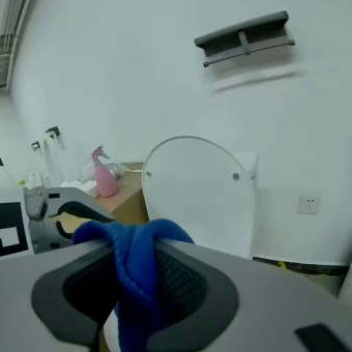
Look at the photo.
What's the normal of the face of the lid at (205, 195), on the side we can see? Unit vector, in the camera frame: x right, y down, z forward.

x=-0.52, y=0.37, z=-0.77

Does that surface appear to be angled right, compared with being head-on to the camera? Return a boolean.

false

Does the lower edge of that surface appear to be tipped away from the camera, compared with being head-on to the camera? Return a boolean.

true

